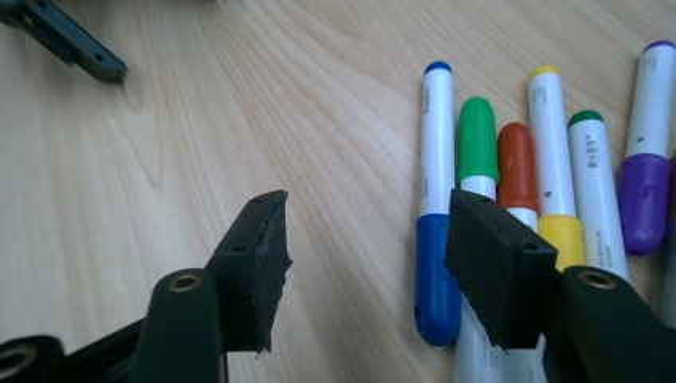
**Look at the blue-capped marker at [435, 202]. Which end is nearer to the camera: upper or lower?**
lower

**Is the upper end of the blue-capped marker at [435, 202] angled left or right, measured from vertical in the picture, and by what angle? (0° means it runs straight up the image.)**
1 degree right

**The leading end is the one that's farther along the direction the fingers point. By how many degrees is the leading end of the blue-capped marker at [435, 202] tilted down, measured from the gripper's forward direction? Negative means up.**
-45

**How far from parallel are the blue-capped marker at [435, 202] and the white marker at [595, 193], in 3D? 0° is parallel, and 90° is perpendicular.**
4 degrees

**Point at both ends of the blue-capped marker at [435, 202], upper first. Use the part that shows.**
[438, 62] and [432, 344]

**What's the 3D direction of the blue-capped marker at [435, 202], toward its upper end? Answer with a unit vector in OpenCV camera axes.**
[0.15, -0.88, 0.46]

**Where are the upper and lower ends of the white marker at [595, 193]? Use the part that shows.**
[583, 111] and [608, 278]

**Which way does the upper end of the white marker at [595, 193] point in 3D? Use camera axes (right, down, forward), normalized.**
[0.21, -0.86, 0.46]

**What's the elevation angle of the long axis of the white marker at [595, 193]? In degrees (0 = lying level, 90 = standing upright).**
1 degree

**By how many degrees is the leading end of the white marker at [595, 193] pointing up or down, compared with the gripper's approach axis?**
44 degrees up

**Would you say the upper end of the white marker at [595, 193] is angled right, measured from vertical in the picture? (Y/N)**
N

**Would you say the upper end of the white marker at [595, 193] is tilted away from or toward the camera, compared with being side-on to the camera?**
away

